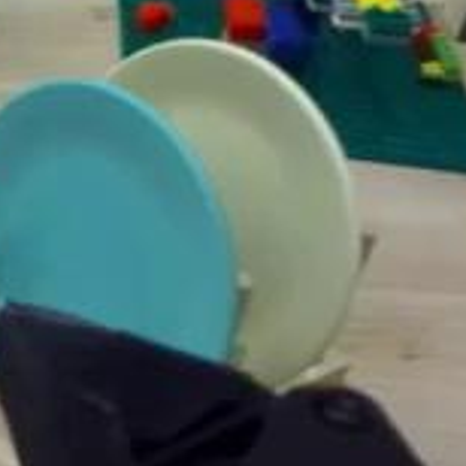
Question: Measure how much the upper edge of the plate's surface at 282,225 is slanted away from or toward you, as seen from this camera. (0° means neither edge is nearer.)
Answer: 5° toward me

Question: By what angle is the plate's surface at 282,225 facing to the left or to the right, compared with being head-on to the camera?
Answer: 38° to the left

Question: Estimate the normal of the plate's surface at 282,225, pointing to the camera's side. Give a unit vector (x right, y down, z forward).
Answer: x=-0.64, y=0.07, z=-0.77

